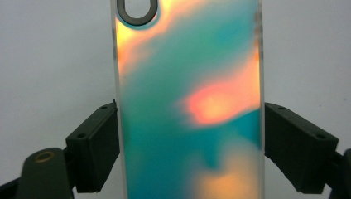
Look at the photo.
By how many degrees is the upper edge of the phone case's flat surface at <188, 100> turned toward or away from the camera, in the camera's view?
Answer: Toward by 3 deg.
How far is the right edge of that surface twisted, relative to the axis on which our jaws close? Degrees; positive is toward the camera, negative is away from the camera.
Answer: 0
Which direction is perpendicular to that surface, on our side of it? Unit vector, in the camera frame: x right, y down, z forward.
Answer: (0.00, 0.05, -1.00)
